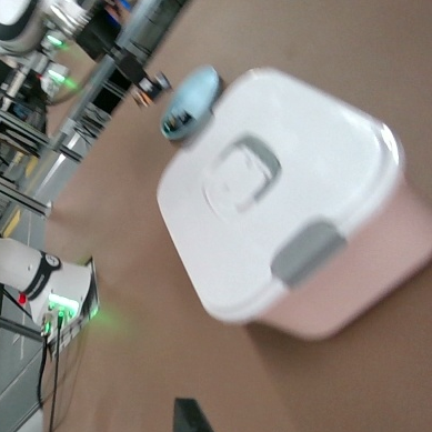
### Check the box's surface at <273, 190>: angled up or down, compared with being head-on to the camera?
Up

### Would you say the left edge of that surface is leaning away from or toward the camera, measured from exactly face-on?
Away

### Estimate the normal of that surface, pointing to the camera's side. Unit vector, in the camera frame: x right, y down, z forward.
[-0.69, -0.45, -0.58]

